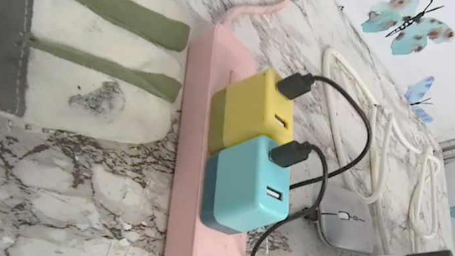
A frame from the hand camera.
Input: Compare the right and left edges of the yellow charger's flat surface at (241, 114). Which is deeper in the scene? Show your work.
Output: Normal (right, down, forward): [-0.65, -0.39, -0.65]
Result: the left edge
